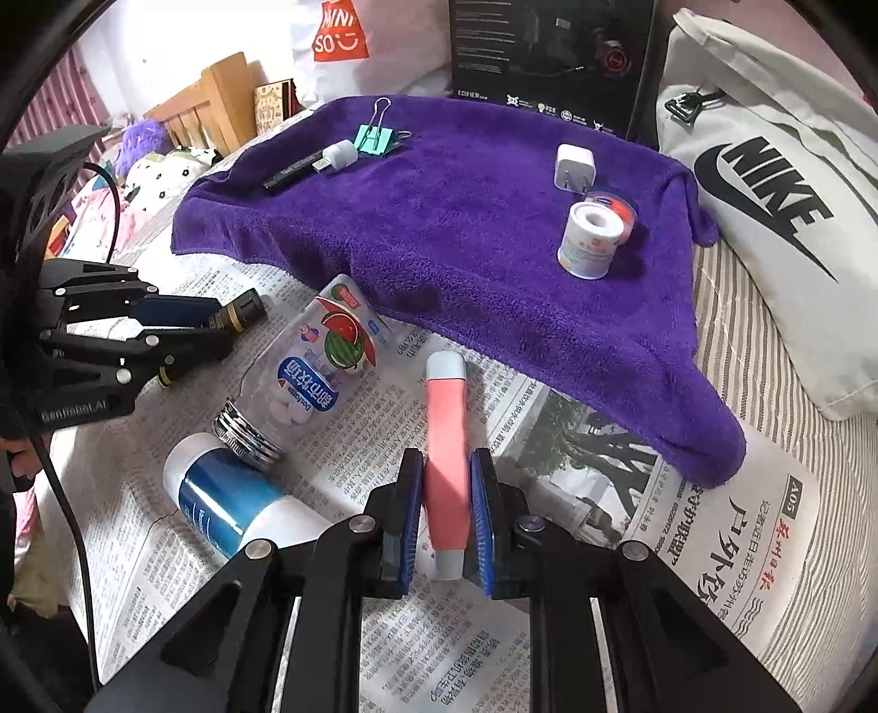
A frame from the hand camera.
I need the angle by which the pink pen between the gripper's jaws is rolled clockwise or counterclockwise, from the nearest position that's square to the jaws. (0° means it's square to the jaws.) 1 deg CCW
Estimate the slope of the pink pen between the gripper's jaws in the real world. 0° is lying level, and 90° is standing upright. 1 deg
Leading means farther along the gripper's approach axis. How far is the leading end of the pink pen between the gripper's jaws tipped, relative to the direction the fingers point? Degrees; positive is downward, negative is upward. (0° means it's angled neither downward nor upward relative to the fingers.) -49
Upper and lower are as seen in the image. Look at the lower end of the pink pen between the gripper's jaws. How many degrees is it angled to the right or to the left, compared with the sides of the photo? 1 deg right
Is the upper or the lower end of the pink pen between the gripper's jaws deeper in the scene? Upper
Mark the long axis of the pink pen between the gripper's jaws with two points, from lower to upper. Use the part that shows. (x=448, y=580) and (x=445, y=351)
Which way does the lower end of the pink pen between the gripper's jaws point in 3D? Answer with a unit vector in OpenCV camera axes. x=0.00, y=0.87, z=-0.49
